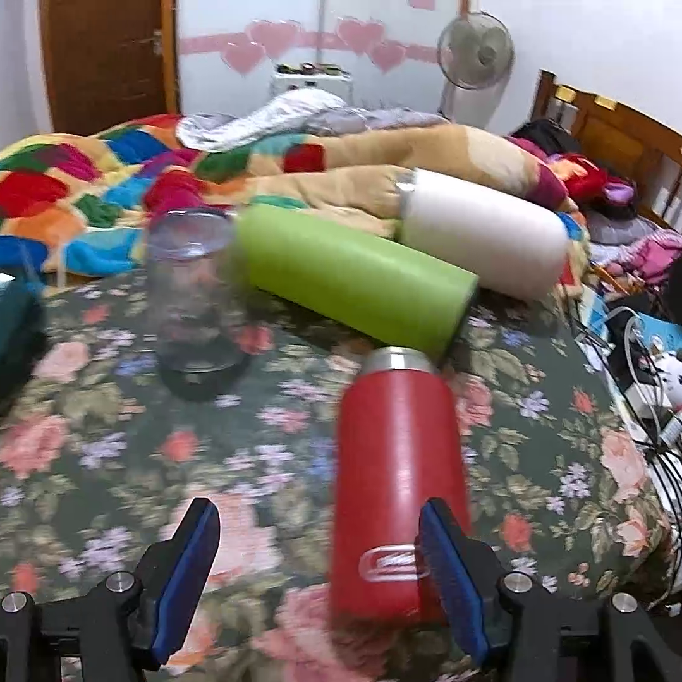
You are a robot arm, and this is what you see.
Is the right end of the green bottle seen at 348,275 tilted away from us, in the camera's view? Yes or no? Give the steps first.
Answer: Ends: right 463,326; left 230,234
Axis, left to right (right, down, forward): x=0.86, y=0.41, z=-0.30
Result: No
